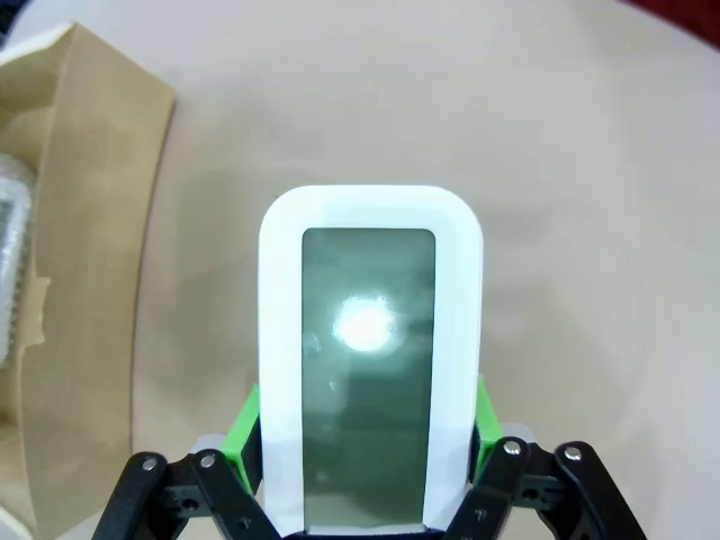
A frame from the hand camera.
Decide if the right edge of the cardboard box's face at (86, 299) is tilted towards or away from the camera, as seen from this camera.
away
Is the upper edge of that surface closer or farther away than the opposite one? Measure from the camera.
closer
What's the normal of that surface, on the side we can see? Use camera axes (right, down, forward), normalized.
x=0.97, y=0.19, z=-0.13
